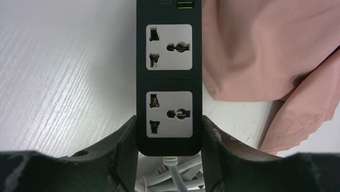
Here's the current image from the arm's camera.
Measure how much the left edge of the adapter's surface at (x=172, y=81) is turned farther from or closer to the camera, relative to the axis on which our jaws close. Farther from the camera by 1°
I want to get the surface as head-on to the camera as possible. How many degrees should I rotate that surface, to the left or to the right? Turn it to the right by 1°
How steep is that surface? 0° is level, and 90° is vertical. 24°
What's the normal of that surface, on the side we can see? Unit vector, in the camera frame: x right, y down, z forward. x=-0.04, y=0.03, z=-1.00
